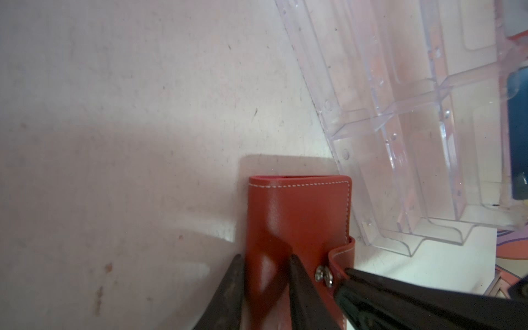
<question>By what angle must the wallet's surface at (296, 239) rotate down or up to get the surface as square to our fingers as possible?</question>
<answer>Turn it down by 22°.</answer>
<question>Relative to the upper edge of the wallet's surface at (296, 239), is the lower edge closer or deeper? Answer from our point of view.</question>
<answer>Deeper.</answer>
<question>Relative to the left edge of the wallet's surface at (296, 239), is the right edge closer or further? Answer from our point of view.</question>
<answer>Further.</answer>
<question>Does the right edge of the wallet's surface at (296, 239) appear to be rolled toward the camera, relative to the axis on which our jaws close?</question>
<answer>No.</answer>
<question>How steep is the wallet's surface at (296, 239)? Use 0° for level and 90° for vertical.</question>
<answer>2°.</answer>
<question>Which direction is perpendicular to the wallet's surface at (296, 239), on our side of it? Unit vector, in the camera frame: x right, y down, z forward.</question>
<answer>[0.48, 0.08, -0.88]</answer>
